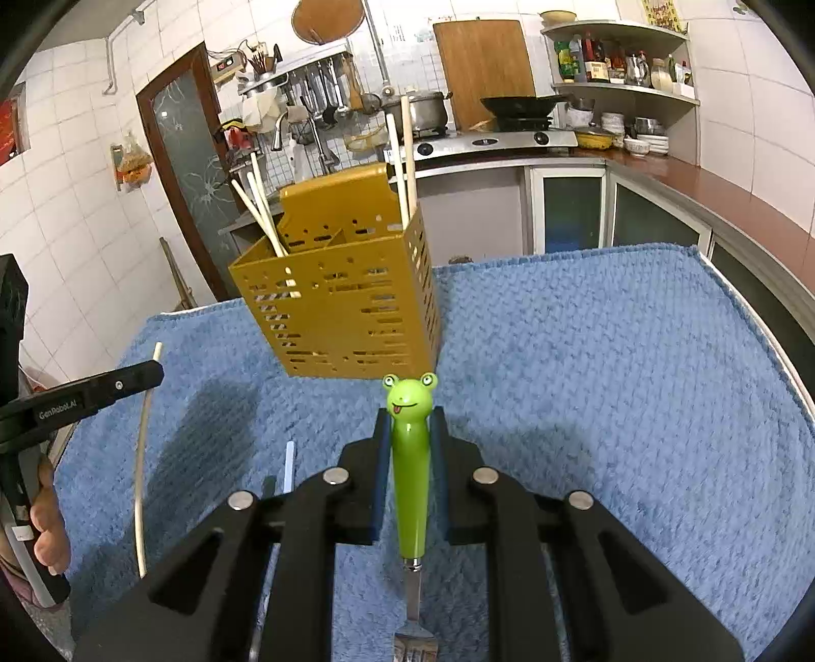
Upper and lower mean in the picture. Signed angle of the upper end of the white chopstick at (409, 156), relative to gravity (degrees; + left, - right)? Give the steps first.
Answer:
Ends: upper (405, 95); lower (413, 218)
Axis, lower to upper (right, down, forward): (-0.07, -0.89, -0.46)
Up: (-0.20, -0.75, -0.63)
Result: -8
